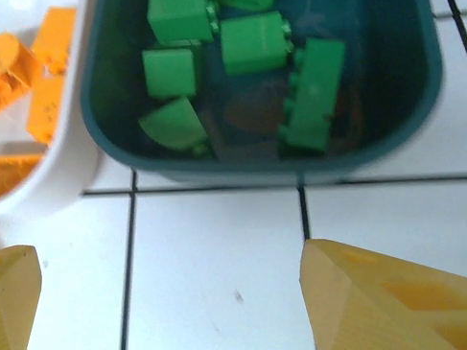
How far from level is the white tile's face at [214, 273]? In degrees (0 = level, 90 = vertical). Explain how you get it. Normal (right, down, forward): [-0.11, -0.29, -0.95]
Up: [-0.11, -0.26, -0.96]
Result: 2 deg.
